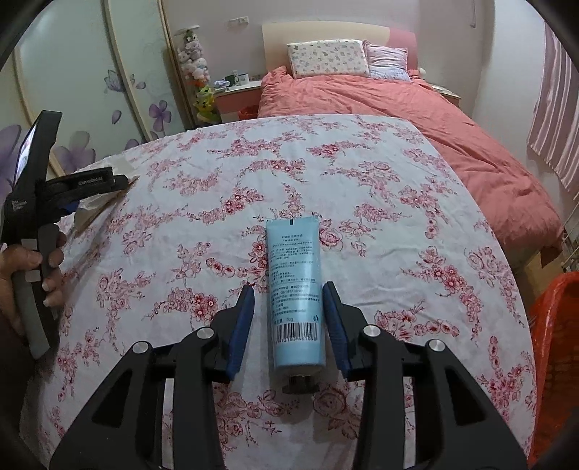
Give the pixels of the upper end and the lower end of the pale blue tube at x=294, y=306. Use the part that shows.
x=288, y=218 and x=300, y=393
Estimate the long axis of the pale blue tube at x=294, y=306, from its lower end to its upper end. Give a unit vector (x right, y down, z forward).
x=-0.05, y=-0.77, z=0.64
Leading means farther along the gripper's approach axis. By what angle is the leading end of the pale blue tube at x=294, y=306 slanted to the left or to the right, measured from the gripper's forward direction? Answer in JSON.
{"direction": "left", "degrees": 4}
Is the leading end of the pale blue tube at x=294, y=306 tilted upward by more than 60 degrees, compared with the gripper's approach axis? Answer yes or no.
No
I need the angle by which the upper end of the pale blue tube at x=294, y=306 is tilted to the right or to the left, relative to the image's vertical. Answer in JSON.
{"direction": "left", "degrees": 4}
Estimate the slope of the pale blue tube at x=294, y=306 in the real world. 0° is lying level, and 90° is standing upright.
1 degree
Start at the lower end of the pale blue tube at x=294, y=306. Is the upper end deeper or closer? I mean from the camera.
Deeper
